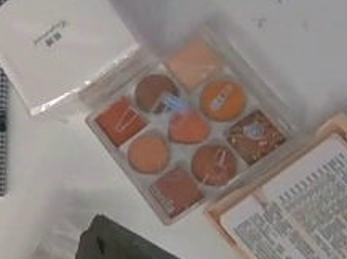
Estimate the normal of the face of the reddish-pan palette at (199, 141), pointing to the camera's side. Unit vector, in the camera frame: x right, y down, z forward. x=-0.17, y=-0.06, z=-0.98
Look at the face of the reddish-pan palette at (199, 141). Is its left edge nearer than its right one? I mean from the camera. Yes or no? no
